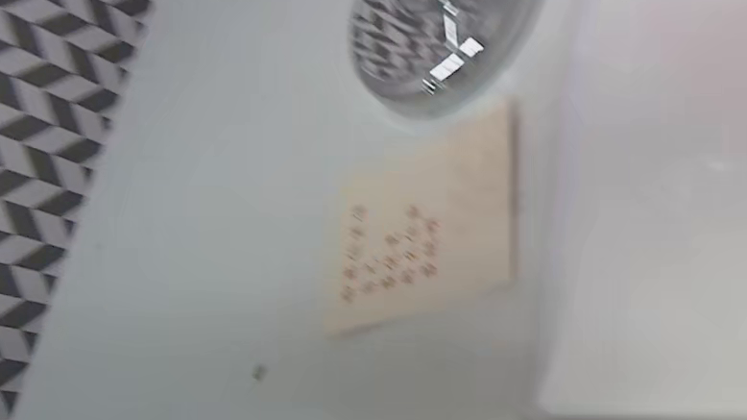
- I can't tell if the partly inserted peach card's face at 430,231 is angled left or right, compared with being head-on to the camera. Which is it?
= Left
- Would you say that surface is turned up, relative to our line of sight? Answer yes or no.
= Yes
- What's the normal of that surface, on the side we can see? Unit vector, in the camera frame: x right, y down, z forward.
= [-0.76, -0.36, -0.54]
